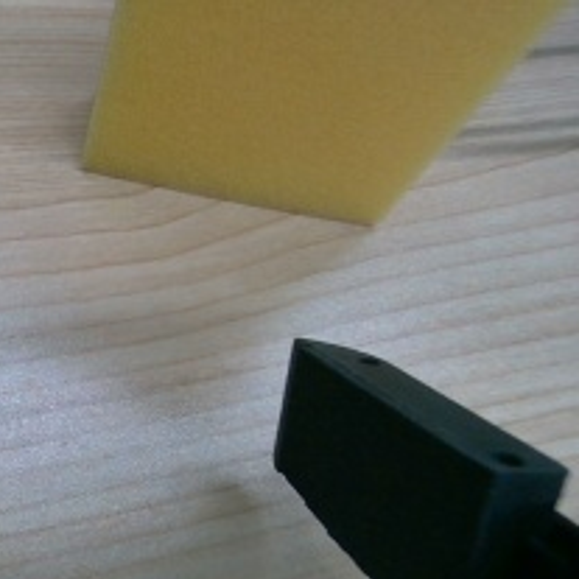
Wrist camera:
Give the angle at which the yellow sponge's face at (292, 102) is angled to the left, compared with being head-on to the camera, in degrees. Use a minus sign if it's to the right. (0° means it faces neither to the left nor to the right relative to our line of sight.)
-6
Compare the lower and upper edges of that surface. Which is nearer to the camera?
upper
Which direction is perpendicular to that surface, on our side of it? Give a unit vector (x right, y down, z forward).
[0.05, 0.79, -0.61]
